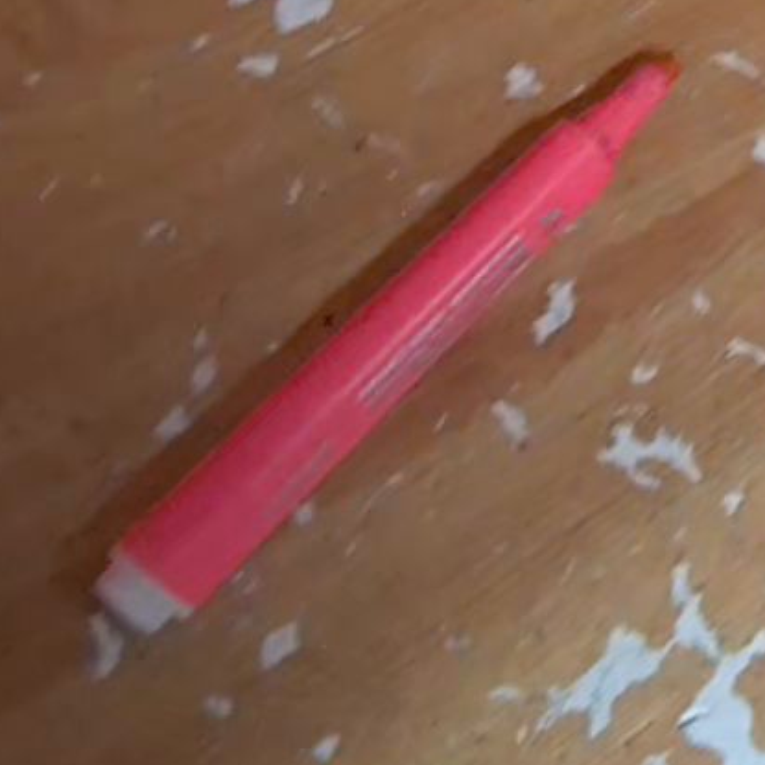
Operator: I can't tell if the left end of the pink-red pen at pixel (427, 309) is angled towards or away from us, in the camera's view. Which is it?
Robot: towards
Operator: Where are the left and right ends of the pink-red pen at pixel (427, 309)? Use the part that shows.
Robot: (116, 618) and (673, 64)
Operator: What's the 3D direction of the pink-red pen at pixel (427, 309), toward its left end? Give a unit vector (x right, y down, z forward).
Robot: (-0.70, 0.71, -0.09)
